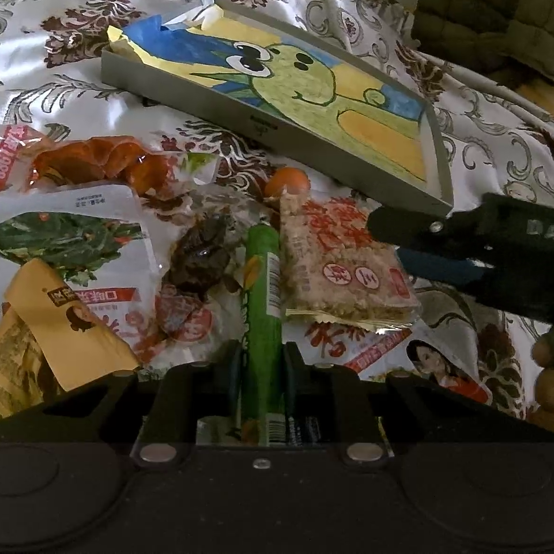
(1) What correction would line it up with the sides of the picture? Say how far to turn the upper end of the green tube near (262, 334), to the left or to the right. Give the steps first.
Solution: Ends: upper (264, 224); lower (261, 444)
Result: turn it 1 degree left
